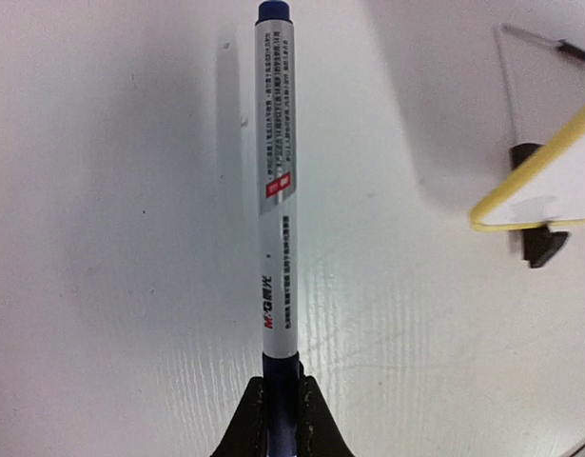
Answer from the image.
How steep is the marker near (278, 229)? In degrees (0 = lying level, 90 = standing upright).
5°
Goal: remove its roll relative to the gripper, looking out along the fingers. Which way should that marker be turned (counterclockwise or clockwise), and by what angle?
Turn it clockwise by 1°
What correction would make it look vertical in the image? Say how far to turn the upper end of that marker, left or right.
Turn it right by 2°
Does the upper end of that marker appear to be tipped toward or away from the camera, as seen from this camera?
Toward
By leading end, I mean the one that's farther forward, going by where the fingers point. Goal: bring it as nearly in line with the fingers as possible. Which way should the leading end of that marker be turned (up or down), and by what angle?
Turn it down by 70°
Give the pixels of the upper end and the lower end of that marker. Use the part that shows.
(273, 1) and (285, 456)
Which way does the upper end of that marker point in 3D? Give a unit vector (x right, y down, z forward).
x=-0.02, y=-0.99, z=-0.11
